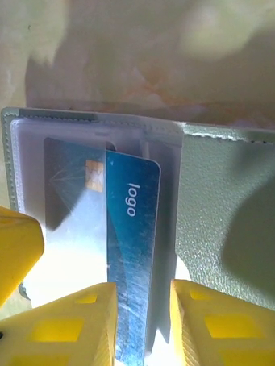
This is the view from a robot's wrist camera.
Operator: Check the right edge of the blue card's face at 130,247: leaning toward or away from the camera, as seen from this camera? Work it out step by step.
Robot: Normal (right, down, forward): x=-0.54, y=0.26, z=-0.80
Result: toward the camera
